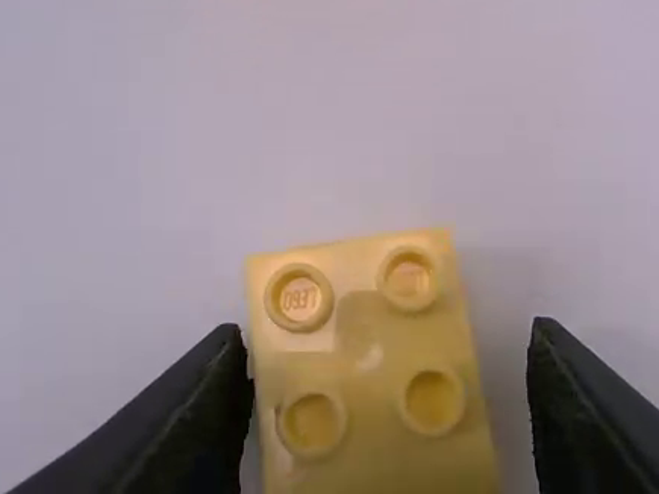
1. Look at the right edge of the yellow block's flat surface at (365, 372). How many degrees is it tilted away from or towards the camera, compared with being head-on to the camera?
towards by 1°
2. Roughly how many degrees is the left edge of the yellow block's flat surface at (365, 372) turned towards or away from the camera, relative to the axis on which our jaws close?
towards by 1°
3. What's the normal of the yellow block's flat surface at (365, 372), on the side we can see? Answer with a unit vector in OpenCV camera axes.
(-0.08, -0.14, -0.99)
